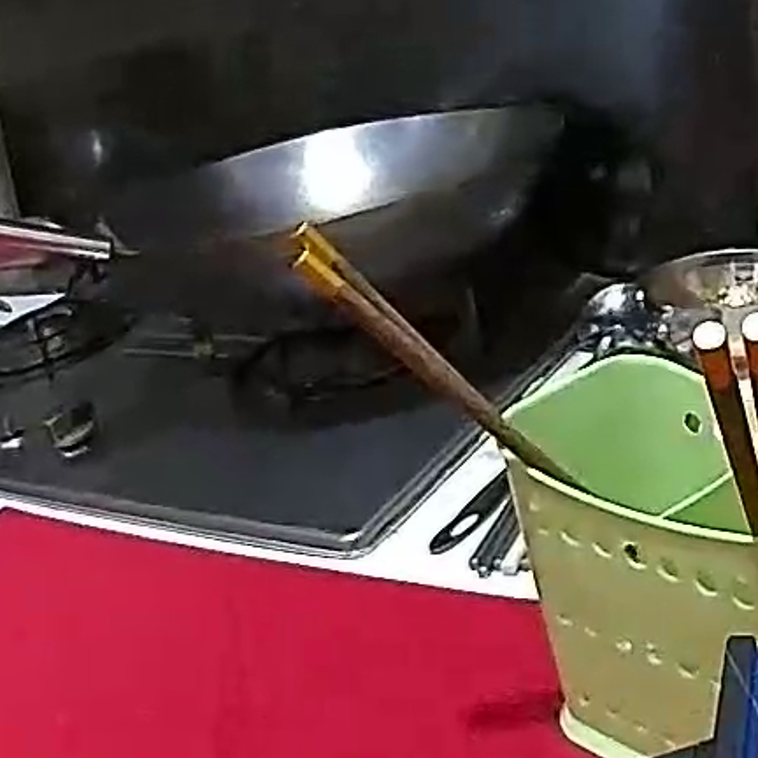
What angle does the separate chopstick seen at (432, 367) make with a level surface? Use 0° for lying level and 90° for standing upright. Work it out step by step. Ends: right (577, 497); left (290, 234)
Axis, left to right (right, down, forward): (0.71, 0.62, 0.33)
Up: (-0.22, -0.90, -0.37)
Result: 57 deg
